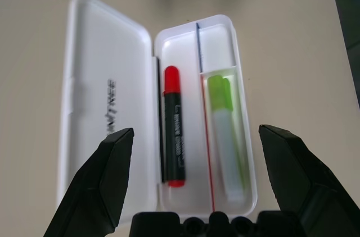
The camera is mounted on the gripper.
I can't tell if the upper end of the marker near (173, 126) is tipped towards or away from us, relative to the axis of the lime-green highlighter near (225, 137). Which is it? Away.
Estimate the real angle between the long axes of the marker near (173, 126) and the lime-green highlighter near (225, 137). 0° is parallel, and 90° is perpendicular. 10 degrees.
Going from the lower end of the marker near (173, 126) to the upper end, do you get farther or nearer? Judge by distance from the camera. Farther.
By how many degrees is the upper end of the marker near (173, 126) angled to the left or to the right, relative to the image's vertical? 2 degrees left.
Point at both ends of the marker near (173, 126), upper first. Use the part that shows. (171, 65) and (176, 187)
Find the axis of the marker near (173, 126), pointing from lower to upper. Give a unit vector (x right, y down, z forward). x=-0.05, y=-0.95, z=0.30
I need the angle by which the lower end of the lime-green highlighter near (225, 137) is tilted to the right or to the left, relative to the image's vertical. 8 degrees right.
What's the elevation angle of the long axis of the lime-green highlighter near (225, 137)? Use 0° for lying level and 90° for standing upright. 9 degrees.
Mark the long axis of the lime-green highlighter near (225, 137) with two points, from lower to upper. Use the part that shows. (234, 201) and (216, 75)
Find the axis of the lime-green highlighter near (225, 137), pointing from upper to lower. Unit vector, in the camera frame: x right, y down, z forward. x=0.12, y=0.98, z=-0.14
